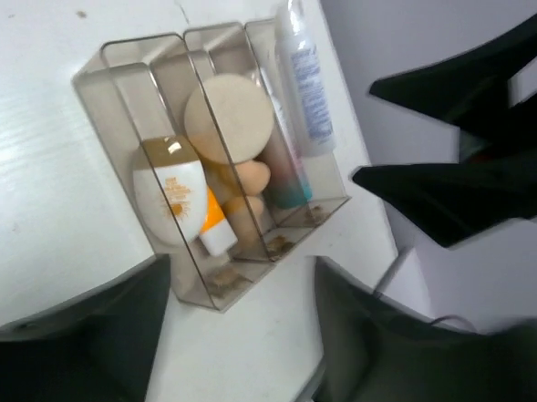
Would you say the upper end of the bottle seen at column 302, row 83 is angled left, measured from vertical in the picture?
yes
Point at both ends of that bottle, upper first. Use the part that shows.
column 282, row 2 and column 319, row 155
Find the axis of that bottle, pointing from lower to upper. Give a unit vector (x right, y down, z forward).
[-0.28, -0.91, -0.30]
